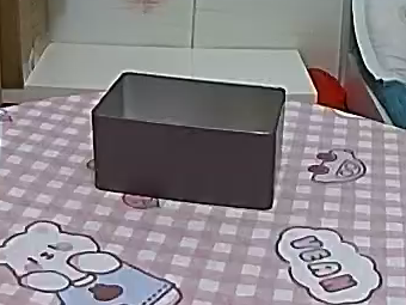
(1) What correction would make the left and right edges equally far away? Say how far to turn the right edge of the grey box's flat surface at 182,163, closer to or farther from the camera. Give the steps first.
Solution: Normal (right, down, forward): x=-0.18, y=0.45, z=-0.88
Result: turn it 13 degrees farther from the camera
